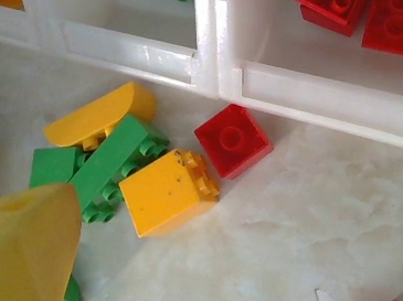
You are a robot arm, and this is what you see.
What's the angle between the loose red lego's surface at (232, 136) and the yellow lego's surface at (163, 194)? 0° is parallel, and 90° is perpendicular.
9 deg
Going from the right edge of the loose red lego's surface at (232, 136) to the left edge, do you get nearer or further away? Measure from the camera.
further away
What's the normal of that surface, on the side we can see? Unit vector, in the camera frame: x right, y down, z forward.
(-0.31, 0.02, -0.95)
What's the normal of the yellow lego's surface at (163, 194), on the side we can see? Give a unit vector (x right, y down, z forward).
(-0.33, -0.13, -0.93)
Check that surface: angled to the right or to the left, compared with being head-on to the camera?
to the left
